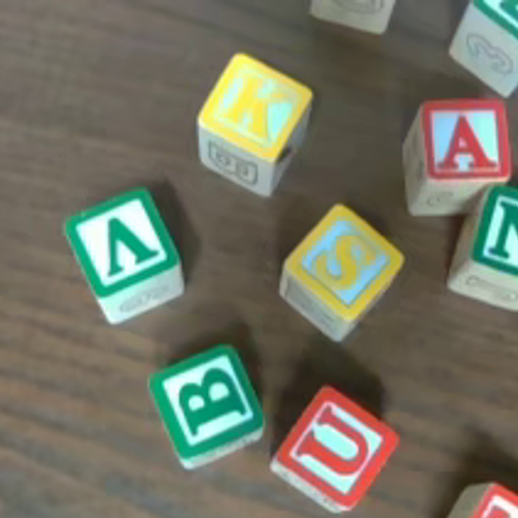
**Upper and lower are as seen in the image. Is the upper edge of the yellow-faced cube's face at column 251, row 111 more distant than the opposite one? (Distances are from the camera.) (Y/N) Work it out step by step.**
Normal (right, down, forward): [0.02, -0.33, -0.94]
Result: Y

